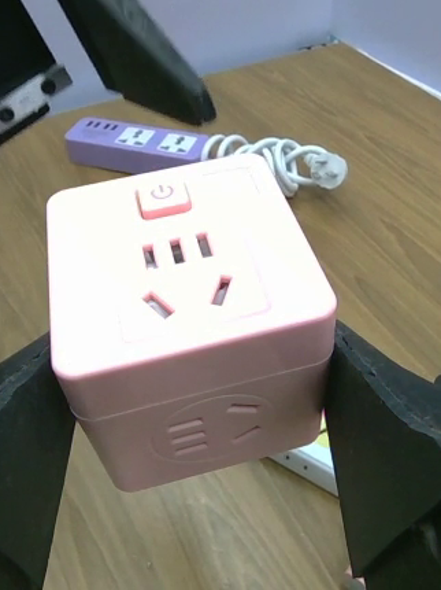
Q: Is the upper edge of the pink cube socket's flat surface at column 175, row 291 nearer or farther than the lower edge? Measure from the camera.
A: farther
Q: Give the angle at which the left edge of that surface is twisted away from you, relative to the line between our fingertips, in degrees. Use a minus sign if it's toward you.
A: 1
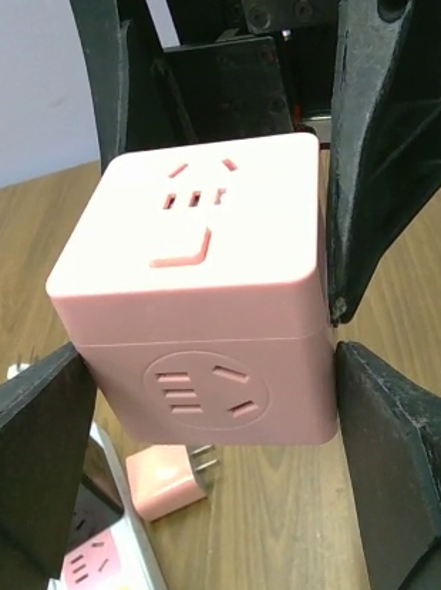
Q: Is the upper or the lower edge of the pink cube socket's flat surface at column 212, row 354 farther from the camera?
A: the lower edge
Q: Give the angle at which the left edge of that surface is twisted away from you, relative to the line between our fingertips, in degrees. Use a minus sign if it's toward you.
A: 7
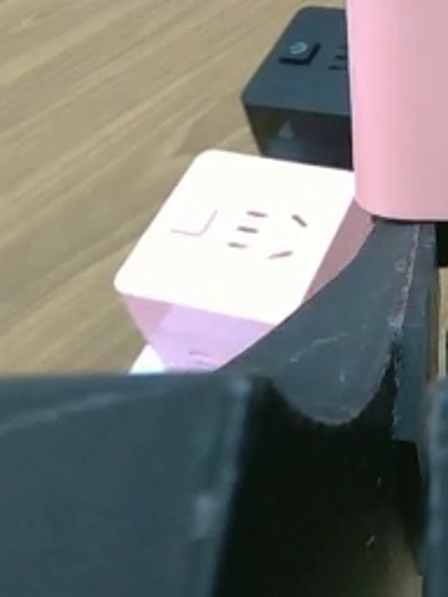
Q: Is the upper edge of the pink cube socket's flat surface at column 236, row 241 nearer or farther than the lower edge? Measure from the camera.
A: farther
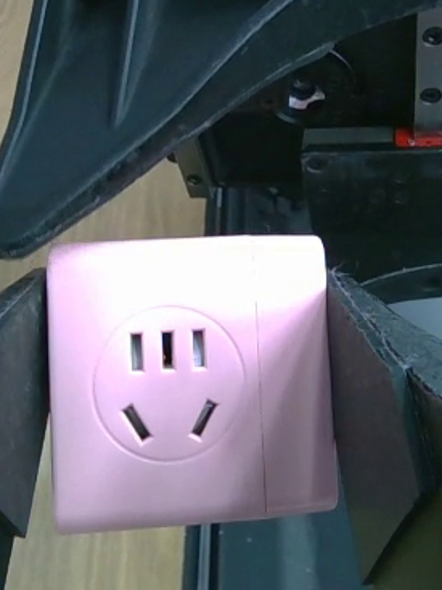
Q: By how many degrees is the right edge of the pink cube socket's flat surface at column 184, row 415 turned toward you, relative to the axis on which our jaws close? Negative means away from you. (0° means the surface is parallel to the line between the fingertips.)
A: -5
